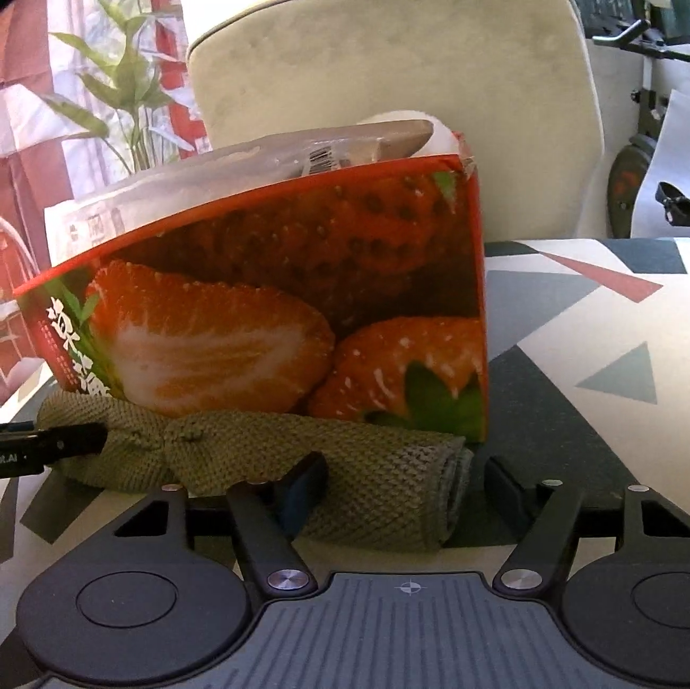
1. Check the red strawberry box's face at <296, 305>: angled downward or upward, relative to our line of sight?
Down
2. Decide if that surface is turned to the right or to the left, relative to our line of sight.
Left
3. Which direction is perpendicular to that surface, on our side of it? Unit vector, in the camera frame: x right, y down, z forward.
x=-0.25, y=0.54, z=-0.80
